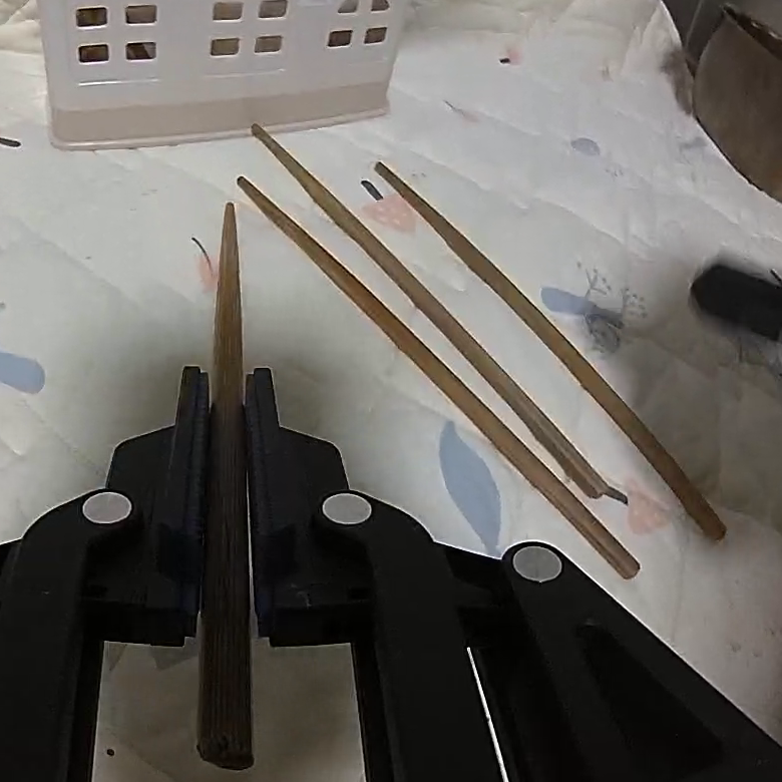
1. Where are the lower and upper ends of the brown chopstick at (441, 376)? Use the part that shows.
(634, 575) and (239, 178)
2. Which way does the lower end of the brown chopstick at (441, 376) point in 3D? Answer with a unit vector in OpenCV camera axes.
[0.67, 0.71, -0.23]
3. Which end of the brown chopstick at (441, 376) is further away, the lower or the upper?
upper
